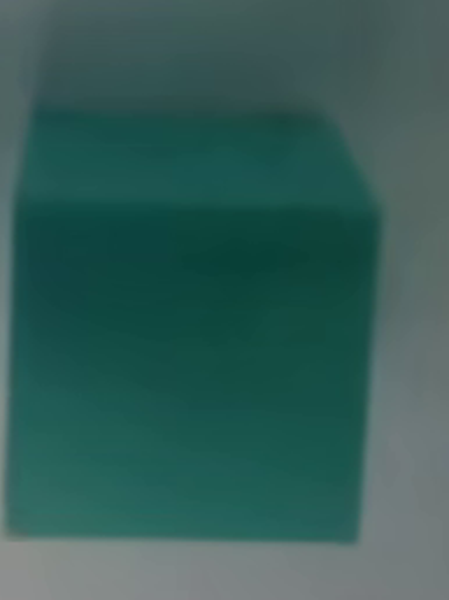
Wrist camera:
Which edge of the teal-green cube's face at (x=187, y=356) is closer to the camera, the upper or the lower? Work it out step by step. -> Normal (right, down, forward): x=0.10, y=0.23, z=-0.97
Result: the upper edge
